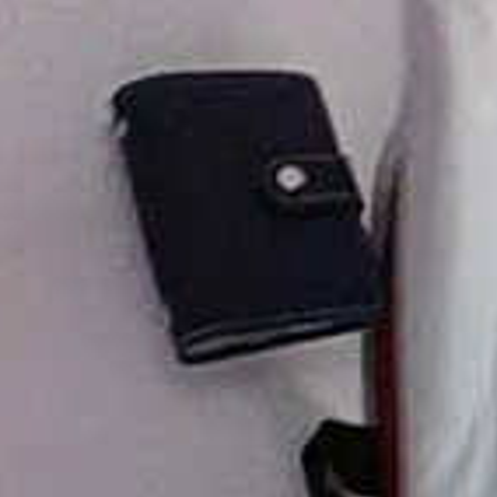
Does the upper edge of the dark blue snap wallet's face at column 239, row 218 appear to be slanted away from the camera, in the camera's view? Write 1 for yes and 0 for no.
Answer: 1
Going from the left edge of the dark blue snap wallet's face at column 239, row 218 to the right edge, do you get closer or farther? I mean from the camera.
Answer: Farther.
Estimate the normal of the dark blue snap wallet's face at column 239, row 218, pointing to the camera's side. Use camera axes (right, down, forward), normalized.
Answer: x=0.24, y=-0.55, z=-0.80
